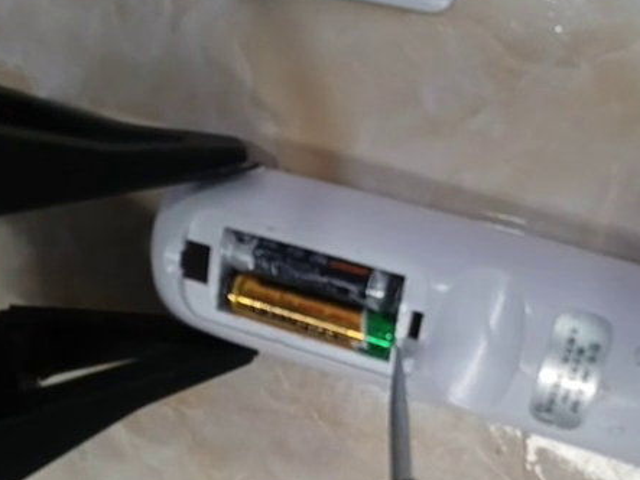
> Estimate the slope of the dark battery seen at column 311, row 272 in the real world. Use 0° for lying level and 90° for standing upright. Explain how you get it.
Ends: right column 399, row 298; left column 223, row 245
Axis, left to right (right, down, forward): x=0.90, y=0.26, z=-0.35
Up: x=-0.40, y=0.21, z=-0.89
Result: 0°
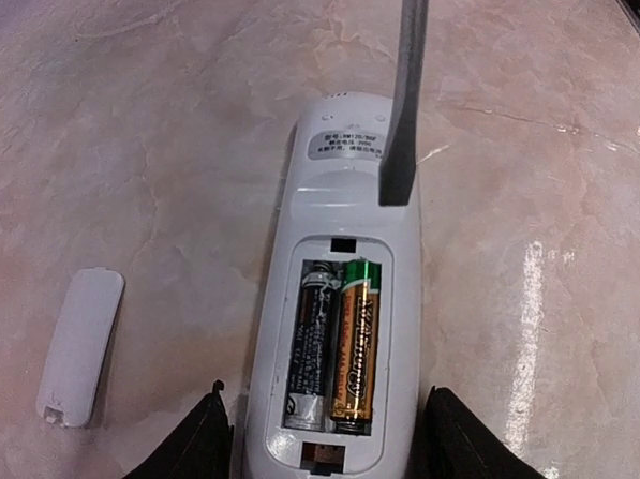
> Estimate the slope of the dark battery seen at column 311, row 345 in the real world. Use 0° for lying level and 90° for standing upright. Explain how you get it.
Ends: lower column 301, row 429; upper column 320, row 261
Axis, upper to lower (right, down, forward): x=-0.10, y=0.89, z=-0.44
Up: x=-0.10, y=-0.47, z=-0.88
Result: 1°
